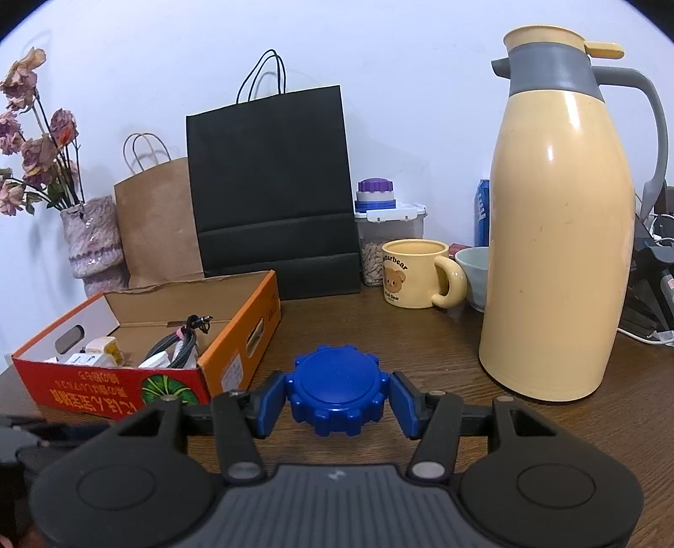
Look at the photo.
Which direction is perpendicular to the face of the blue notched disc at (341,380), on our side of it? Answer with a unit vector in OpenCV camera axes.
[0.00, -0.88, -0.48]

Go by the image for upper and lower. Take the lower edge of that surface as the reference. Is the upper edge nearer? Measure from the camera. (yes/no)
no

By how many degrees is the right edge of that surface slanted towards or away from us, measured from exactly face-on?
away by 1°

